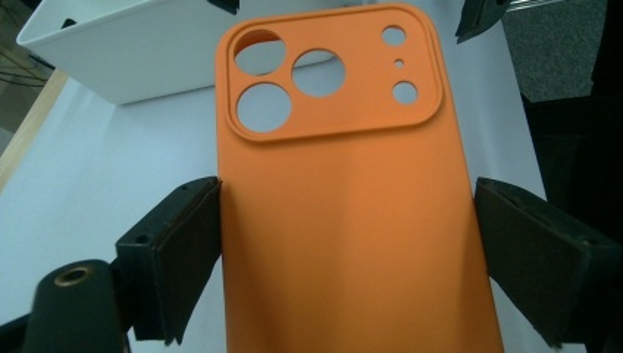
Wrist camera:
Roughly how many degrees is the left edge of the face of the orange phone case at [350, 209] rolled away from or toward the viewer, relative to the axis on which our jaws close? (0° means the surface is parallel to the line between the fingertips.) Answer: 2° away
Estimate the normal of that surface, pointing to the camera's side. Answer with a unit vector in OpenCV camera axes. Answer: (-0.03, -0.20, -0.98)
